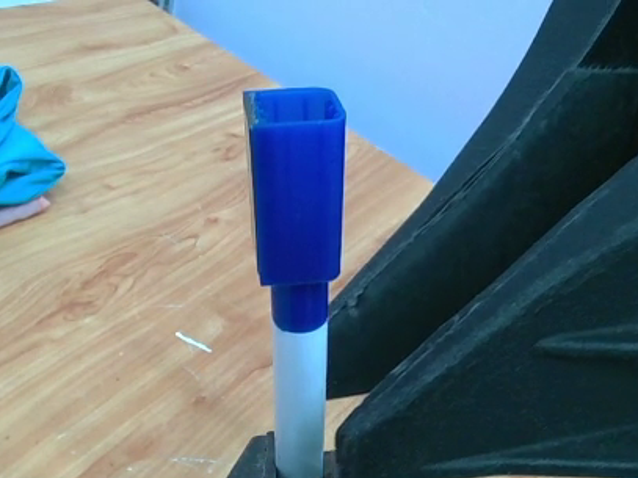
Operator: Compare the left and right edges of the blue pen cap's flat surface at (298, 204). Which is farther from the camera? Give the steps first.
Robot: Normal (right, down, forward): x=0.18, y=0.47, z=-0.86
Result: right
